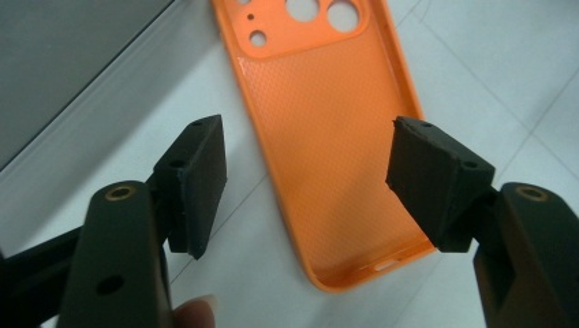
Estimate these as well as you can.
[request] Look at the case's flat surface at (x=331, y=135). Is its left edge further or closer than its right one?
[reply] Closer.
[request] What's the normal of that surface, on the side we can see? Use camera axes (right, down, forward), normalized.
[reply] x=0.18, y=-0.06, z=-0.98
